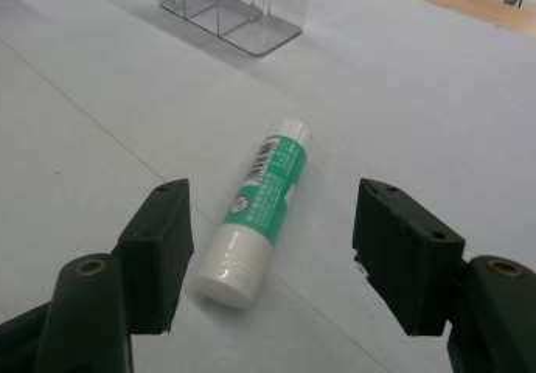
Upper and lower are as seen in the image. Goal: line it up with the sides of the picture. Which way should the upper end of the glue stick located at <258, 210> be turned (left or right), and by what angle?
Turn it 23° left.

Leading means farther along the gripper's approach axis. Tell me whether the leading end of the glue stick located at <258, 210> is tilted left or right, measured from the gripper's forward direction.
Right.

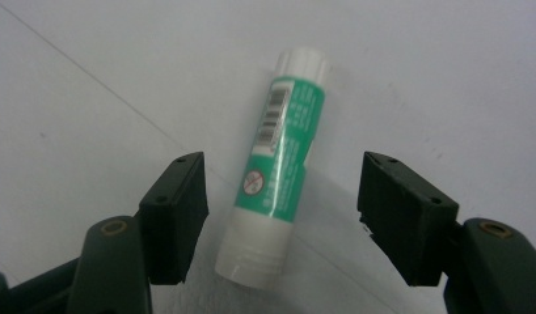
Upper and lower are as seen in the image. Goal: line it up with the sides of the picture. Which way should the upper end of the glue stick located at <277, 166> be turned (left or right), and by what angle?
Turn it 15° left.

